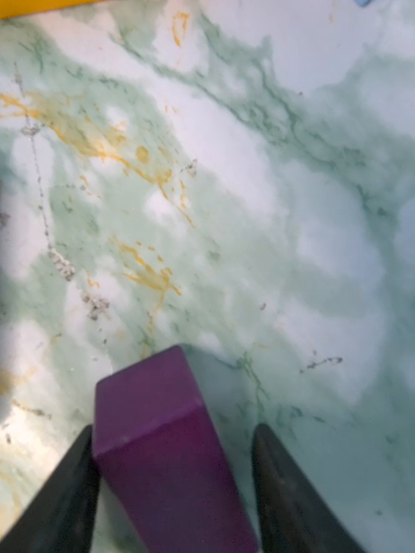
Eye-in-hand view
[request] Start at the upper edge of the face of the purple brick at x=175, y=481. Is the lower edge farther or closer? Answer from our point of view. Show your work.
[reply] Normal (right, down, forward): x=0.28, y=0.26, z=-0.92
Result: farther
